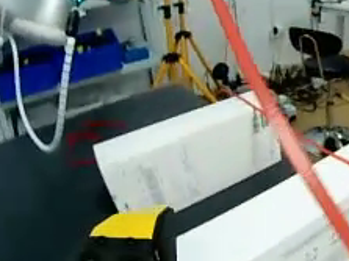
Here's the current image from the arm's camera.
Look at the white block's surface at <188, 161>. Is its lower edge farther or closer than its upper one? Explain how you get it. Normal (right, down, forward): [0.35, 0.36, -0.87]
Result: farther
